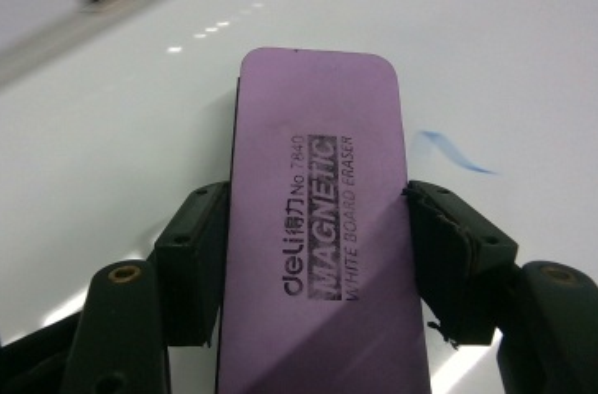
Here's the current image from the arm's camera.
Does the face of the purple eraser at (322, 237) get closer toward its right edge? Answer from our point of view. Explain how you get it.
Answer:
Normal (right, down, forward): x=0.09, y=-0.35, z=-0.93
Result: No.
